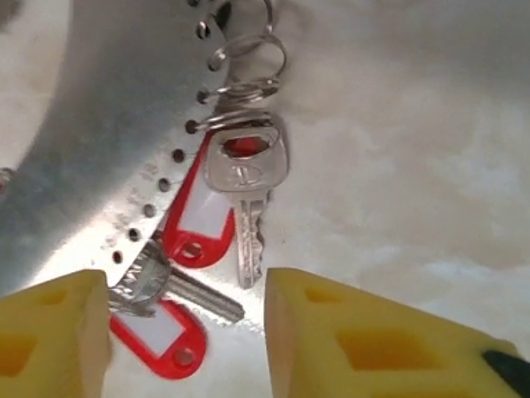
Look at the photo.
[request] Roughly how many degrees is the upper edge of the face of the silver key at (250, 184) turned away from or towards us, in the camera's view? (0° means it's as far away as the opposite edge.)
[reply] 18 degrees towards
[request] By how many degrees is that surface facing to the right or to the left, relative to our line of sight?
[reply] 4 degrees left
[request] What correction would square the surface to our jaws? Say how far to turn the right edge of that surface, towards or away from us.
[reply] turn it 10 degrees away from us
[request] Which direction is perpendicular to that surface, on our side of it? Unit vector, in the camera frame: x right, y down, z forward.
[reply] x=-0.04, y=0.34, z=-0.94
